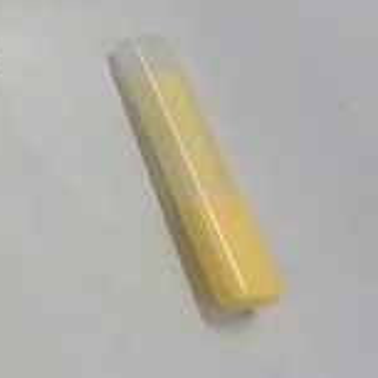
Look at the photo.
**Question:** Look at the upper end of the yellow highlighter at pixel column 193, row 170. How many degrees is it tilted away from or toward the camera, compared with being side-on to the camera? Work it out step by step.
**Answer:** Ends: upper column 136, row 38; lower column 253, row 308
Axis, lower to upper (right, down, forward): x=-0.33, y=-0.90, z=0.29
Result: 18° away from the camera

